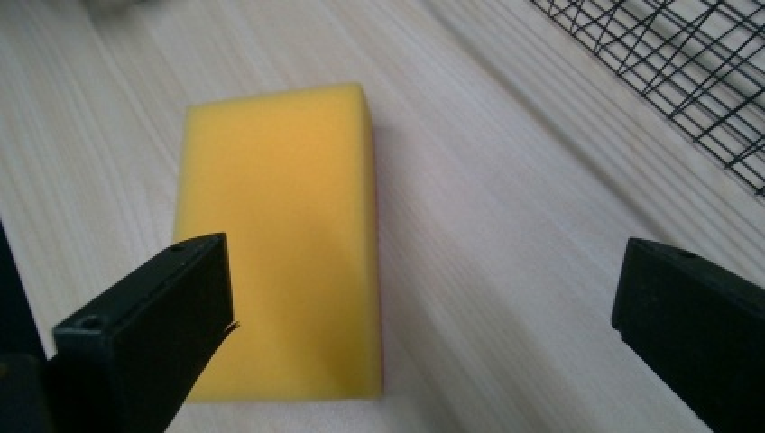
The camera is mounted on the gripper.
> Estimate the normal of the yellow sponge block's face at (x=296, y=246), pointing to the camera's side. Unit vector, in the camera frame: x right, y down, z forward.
[-0.16, -0.26, -0.95]
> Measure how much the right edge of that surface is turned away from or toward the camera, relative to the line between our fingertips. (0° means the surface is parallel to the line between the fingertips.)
10° toward the camera
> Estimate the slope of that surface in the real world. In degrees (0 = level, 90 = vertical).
1°
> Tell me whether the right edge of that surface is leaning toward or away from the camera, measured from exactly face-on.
Toward the camera
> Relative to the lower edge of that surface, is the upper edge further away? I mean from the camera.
Yes
